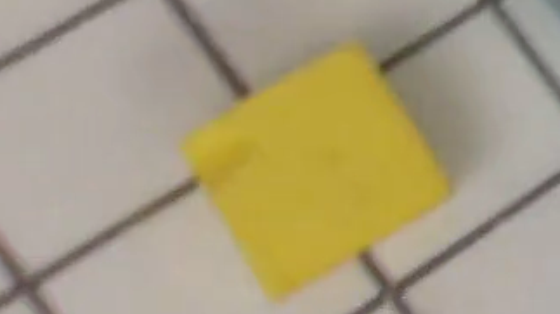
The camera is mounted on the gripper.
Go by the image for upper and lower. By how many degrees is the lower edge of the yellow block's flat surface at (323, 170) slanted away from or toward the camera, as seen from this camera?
toward by 3°
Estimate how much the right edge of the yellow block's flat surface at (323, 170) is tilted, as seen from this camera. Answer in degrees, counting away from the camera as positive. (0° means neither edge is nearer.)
-4
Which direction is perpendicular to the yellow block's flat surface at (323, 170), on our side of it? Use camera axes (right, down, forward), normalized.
(-0.09, -0.07, -0.99)
